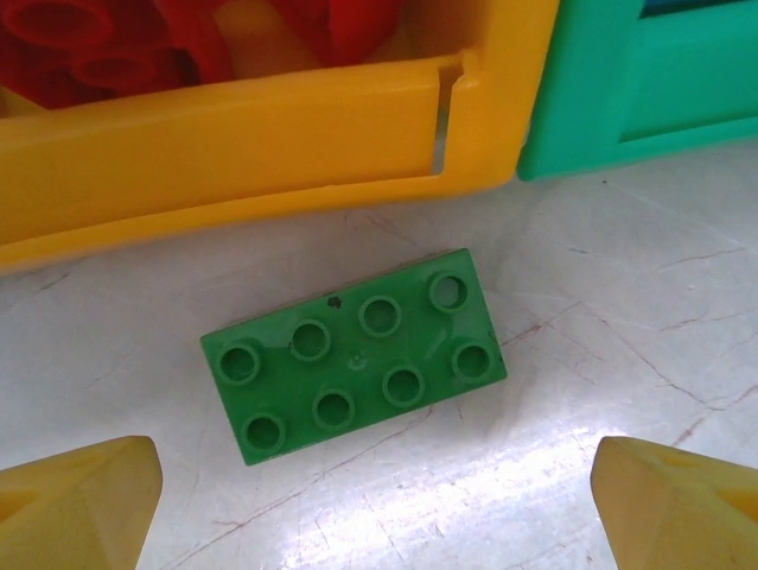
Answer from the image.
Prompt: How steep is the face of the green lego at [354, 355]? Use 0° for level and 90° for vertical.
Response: 2°

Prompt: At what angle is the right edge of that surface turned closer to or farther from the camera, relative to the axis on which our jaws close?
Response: 4° farther from the camera

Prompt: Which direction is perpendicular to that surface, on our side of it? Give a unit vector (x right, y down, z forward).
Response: [0.08, 0.04, -1.00]

